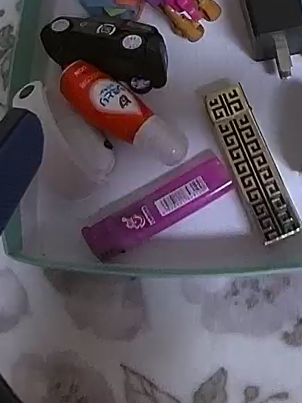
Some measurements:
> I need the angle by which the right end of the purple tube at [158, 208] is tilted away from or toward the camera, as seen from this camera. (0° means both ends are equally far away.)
9° toward
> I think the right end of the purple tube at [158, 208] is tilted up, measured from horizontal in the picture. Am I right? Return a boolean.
true
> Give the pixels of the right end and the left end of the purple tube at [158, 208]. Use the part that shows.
[225, 164] and [90, 249]
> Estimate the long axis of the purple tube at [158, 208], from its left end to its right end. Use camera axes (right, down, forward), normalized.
(0.82, -0.55, -0.15)
